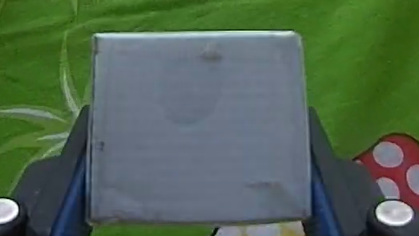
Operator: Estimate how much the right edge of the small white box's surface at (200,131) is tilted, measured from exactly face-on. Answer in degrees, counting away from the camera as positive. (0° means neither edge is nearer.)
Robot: -1
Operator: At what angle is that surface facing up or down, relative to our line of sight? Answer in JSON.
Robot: {"direction": "up", "degrees": 8}
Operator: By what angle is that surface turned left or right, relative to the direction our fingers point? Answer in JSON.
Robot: {"direction": "left", "degrees": 1}
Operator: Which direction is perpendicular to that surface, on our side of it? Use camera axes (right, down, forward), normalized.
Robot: [0.00, -0.16, -0.99]
